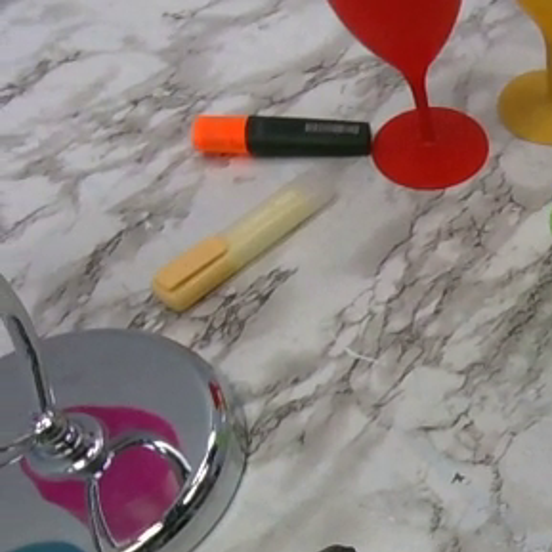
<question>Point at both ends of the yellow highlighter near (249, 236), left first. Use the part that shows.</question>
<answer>(158, 298) and (336, 177)</answer>
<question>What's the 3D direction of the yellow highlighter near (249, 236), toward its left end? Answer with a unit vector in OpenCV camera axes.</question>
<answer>(-0.74, 0.58, -0.33)</answer>
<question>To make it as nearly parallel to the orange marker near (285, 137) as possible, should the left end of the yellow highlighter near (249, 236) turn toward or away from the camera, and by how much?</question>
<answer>Turn it 38° away from the camera</answer>
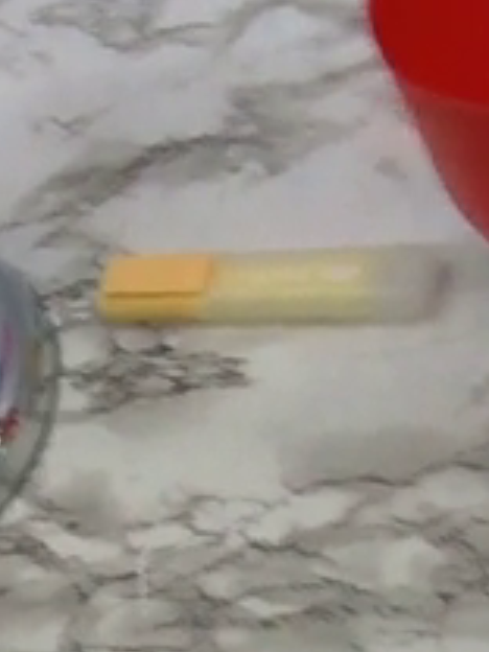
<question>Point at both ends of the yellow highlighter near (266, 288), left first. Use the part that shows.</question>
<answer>(99, 293) and (446, 282)</answer>
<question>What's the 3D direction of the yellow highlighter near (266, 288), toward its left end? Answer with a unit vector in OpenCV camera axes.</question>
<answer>(-0.94, -0.02, 0.33)</answer>
